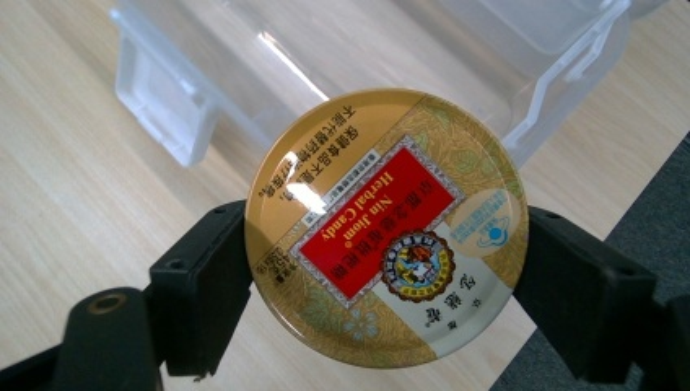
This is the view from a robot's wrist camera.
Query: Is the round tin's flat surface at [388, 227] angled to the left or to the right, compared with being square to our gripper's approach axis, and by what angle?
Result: 2° to the left.
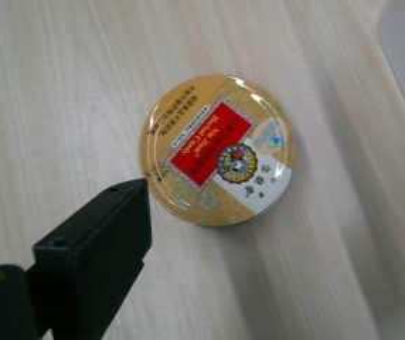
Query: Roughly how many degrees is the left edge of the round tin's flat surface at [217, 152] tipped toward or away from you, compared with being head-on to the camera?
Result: 5° away from me.
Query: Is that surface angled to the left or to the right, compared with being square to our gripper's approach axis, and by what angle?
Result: 1° to the right.
